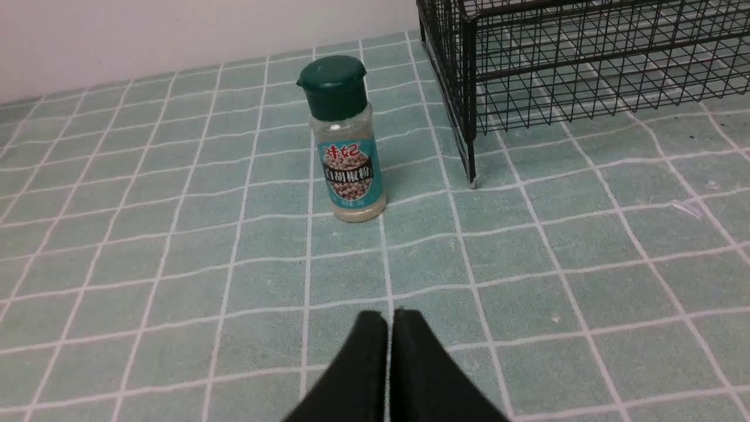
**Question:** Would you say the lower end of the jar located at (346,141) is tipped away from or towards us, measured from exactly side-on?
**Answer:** away

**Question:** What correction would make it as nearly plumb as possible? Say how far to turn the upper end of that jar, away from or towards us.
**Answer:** 0°

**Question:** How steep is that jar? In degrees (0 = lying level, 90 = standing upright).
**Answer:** 90°

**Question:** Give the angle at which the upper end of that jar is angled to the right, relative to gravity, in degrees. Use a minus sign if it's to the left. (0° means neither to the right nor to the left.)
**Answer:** 0

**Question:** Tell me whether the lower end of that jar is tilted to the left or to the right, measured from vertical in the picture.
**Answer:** right

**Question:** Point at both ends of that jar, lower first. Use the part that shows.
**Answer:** (361,221) and (329,56)

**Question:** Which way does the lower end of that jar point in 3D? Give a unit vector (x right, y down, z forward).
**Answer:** (0.12, 0.74, 0.66)

